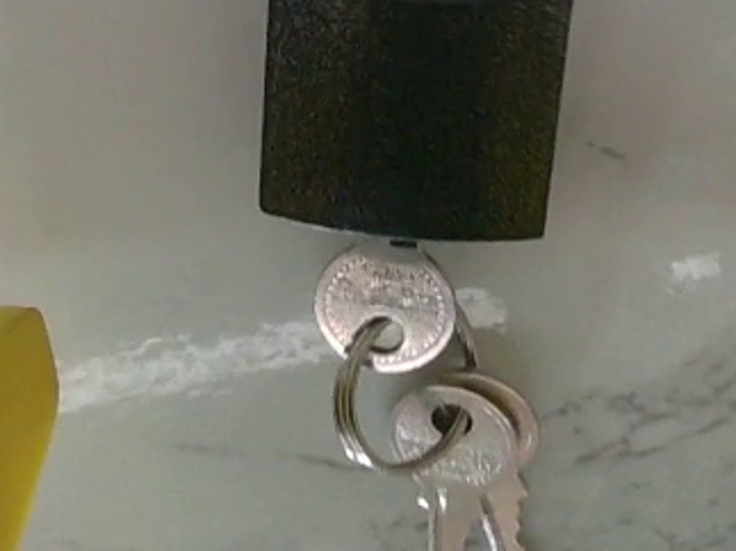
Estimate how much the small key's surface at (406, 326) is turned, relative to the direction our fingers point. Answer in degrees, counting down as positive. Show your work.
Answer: Normal (right, down, forward): (-0.17, 0.26, -0.95)
Fingers: (0.04, -0.66, 0.75)
Result: -26
